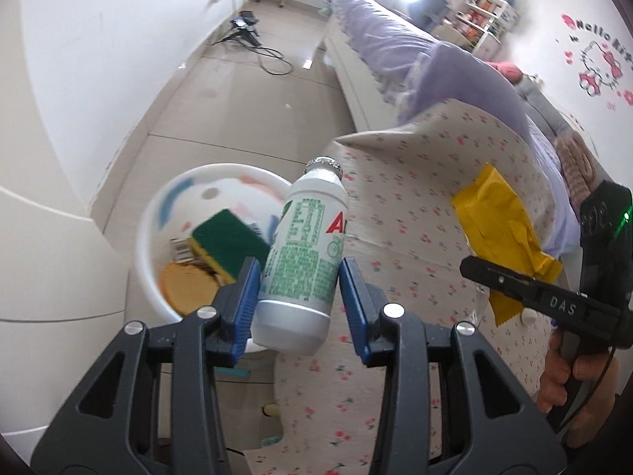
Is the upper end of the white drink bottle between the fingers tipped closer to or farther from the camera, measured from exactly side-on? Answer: farther
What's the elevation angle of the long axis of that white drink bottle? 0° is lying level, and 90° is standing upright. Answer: 5°
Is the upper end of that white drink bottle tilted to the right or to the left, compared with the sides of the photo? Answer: right
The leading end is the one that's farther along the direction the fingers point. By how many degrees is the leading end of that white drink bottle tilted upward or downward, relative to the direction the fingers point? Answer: 41° up
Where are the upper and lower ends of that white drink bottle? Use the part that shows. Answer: (325, 156) and (287, 354)
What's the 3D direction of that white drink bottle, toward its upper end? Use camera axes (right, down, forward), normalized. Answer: x=0.15, y=-0.88, z=0.45
